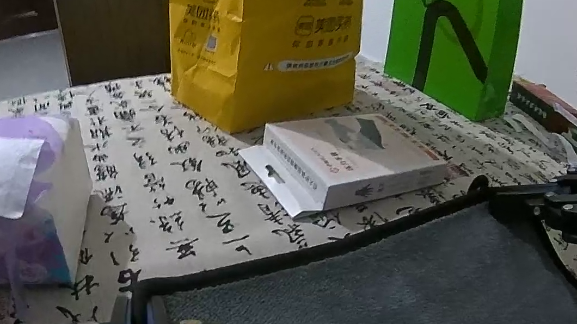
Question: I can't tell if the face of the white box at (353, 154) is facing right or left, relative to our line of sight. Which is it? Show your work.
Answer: Normal (right, down, forward): (0.14, -0.85, -0.50)
Result: Right

